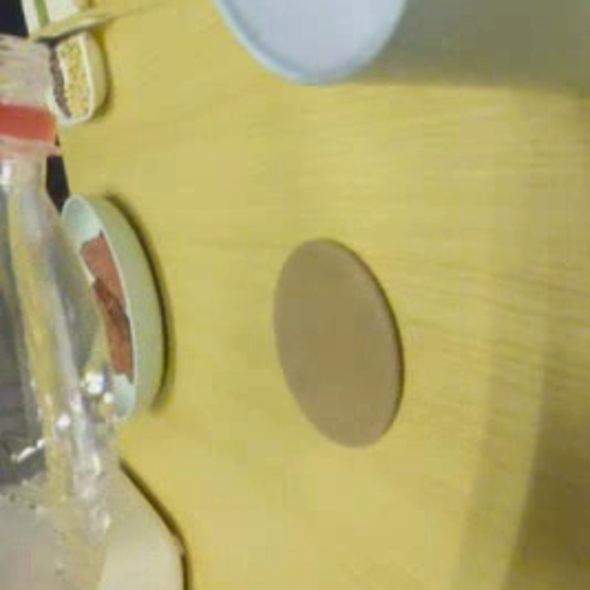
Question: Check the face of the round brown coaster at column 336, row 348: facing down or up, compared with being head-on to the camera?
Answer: down

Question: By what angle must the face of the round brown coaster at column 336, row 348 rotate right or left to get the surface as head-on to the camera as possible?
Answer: turn it 58 degrees right

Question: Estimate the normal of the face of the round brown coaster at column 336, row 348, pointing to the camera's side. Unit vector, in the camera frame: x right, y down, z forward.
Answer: (-0.85, 0.21, -0.49)

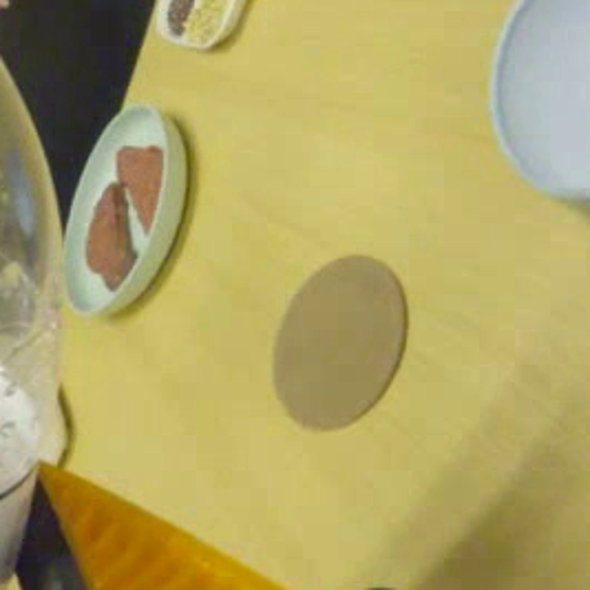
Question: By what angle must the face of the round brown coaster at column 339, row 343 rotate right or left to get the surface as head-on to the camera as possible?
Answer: turn it 44 degrees right

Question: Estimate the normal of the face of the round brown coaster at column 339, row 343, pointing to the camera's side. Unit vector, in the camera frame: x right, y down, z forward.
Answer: (-0.74, -0.20, -0.65)

